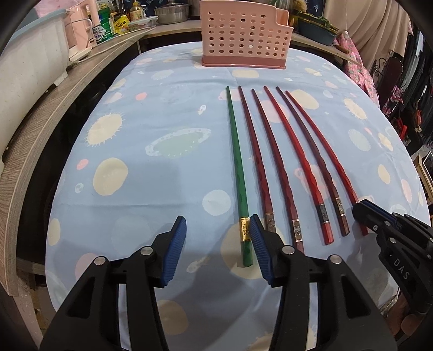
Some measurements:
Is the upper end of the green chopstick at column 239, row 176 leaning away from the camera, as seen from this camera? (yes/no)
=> Yes.
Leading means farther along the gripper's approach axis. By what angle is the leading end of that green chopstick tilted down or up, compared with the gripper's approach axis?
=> 45° up.
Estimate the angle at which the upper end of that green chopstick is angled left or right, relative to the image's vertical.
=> 6° left.
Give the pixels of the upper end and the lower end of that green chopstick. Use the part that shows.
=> column 227, row 86 and column 247, row 266
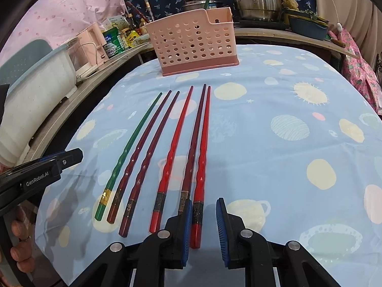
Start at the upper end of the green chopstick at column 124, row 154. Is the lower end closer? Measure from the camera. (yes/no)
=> Yes.
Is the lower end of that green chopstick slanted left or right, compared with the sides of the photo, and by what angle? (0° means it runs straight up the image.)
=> 27° left.
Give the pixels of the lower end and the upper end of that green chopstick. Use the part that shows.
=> column 97, row 220 and column 161, row 92
